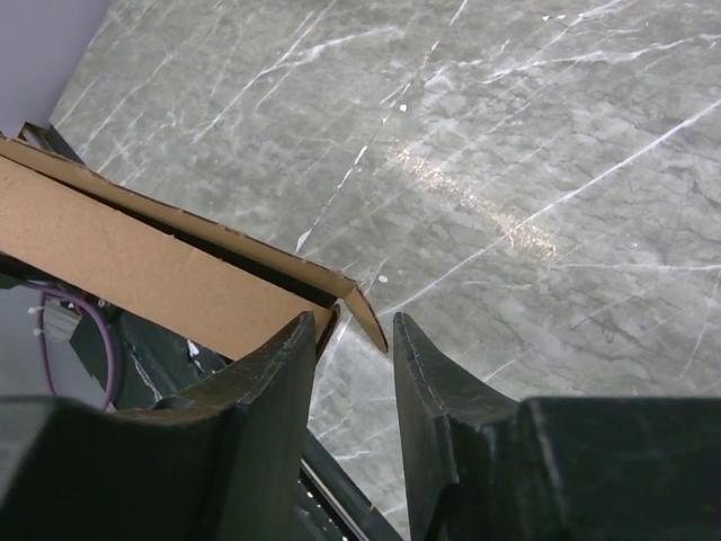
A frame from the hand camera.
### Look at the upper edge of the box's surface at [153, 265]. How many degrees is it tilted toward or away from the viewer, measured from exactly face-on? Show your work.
Normal (right, down, forward): [-0.02, 0.03, -1.00]
Result: toward by 1 degree

